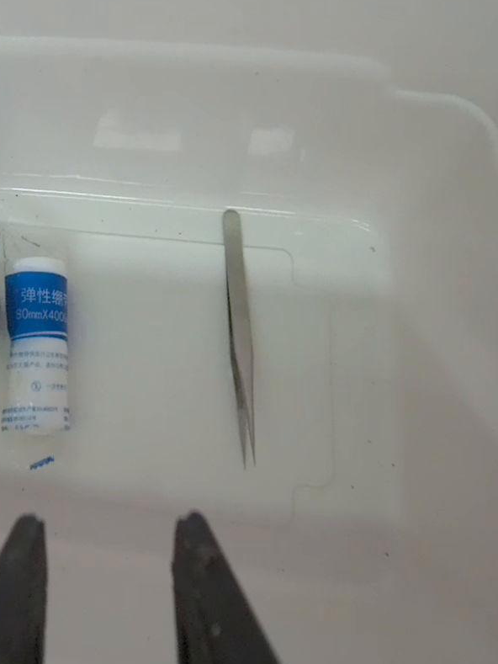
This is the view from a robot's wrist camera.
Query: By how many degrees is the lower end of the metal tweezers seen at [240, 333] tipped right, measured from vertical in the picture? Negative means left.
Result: 4
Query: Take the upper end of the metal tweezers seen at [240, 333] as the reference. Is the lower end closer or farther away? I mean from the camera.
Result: Closer.
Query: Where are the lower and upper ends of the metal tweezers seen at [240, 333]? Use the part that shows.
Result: [250, 467] and [230, 209]
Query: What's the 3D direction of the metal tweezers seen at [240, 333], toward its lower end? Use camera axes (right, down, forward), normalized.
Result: [0.06, 0.98, -0.18]
